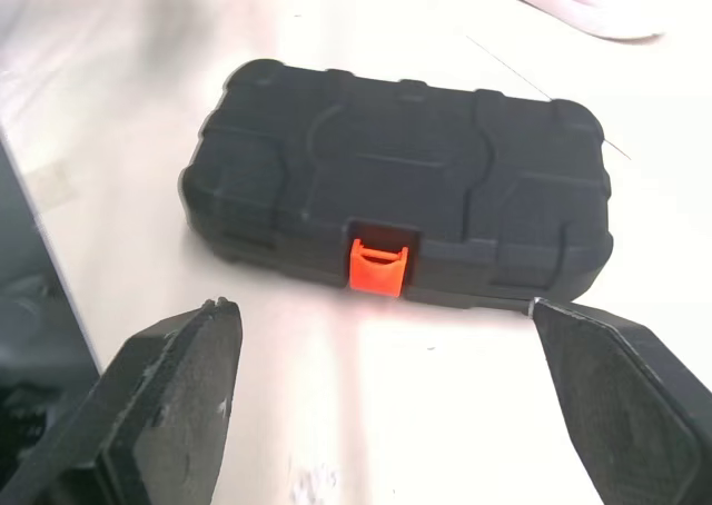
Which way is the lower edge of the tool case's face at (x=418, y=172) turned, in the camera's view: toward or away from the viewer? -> toward the viewer
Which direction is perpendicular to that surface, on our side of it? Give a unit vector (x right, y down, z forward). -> [-0.01, -0.53, -0.85]
